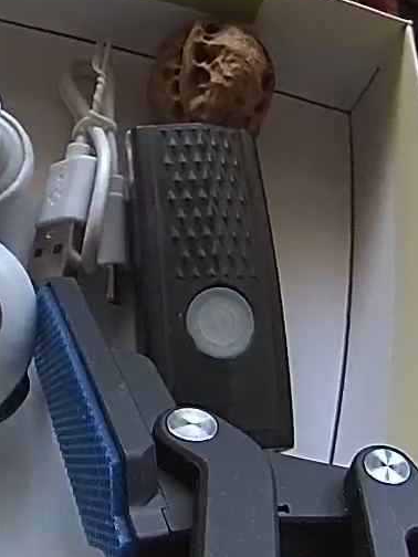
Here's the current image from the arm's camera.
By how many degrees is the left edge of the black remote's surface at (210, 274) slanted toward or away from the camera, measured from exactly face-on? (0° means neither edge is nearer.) 17° toward the camera
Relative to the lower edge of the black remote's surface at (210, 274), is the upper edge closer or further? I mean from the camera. further
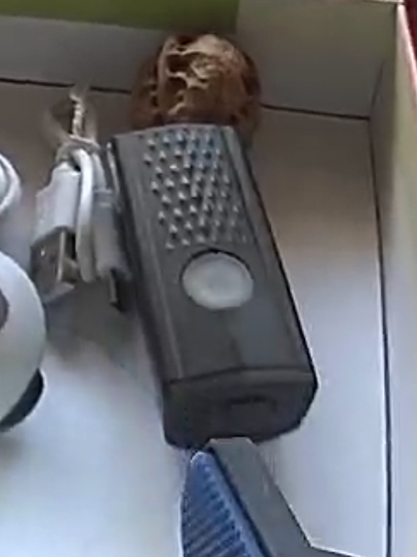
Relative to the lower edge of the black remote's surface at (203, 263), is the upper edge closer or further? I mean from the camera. further
